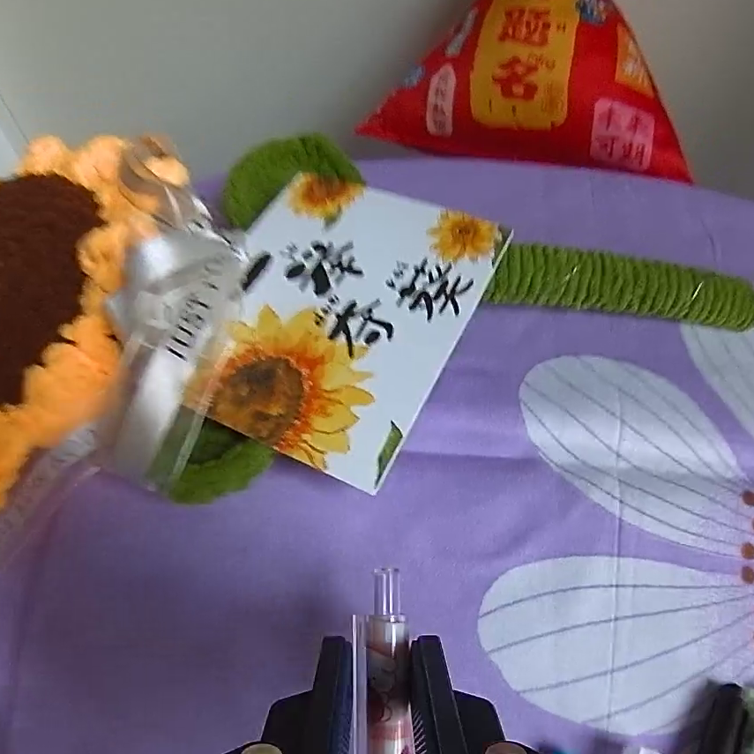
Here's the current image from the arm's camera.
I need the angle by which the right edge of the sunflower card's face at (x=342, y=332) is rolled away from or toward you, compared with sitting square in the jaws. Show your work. Normal (right, down, forward): [-0.06, -0.49, -0.87]
Line between the fingertips: [1.00, 0.00, 0.00]
Result: 3 degrees toward me
